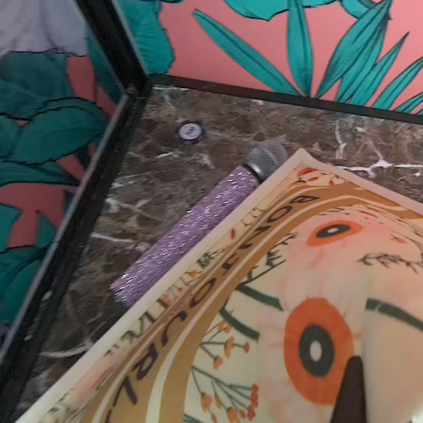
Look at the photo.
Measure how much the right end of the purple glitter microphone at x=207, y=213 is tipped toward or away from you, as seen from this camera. 7° away from me
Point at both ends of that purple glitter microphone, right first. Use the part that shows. x=280, y=144 and x=116, y=298
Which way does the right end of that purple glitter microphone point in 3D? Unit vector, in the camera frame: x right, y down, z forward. (0.71, -0.69, 0.12)
